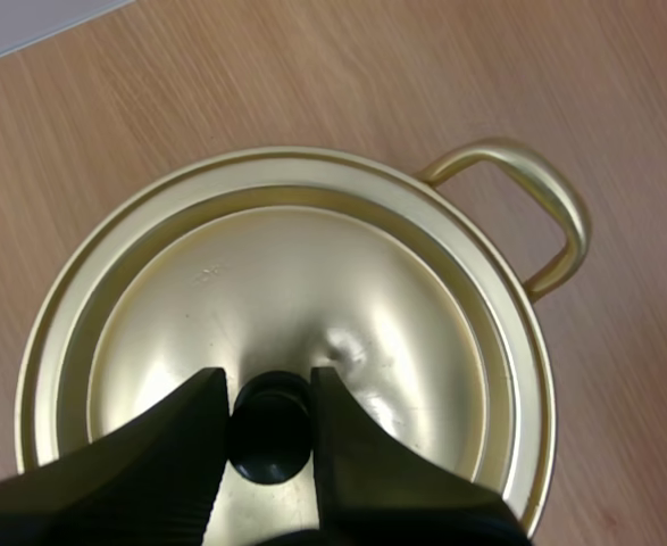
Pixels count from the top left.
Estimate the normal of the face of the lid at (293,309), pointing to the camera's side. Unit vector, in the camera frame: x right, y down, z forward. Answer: [-0.01, -0.05, -1.00]
